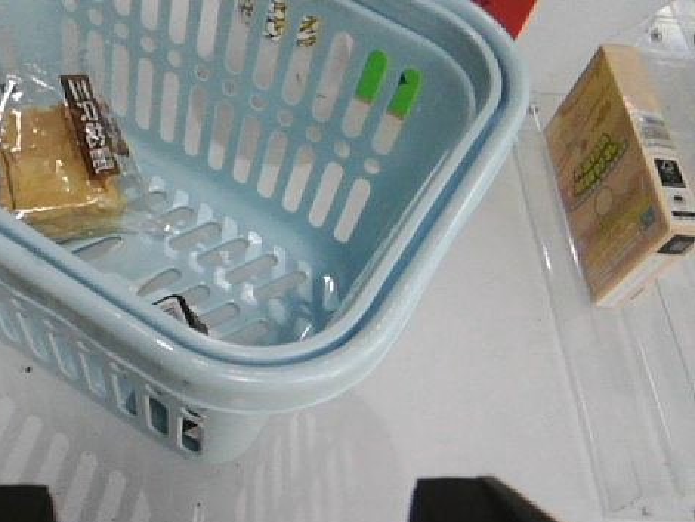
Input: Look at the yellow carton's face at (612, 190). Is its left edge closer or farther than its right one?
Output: Farther.
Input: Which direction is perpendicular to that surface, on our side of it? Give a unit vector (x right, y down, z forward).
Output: (-0.96, -0.06, -0.27)
